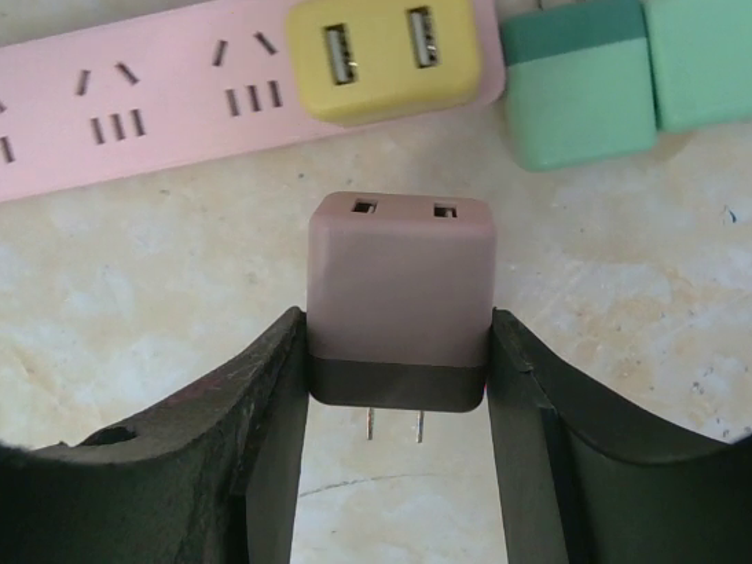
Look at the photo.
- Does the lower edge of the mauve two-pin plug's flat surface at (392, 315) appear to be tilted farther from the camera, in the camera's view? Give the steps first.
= Normal (right, down, forward): (-0.08, 0.32, -0.94)
Result: Yep
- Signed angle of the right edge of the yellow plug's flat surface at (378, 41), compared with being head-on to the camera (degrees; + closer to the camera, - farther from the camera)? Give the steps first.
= Normal (right, down, forward): (-0.11, 0.24, -0.97)
Result: 6
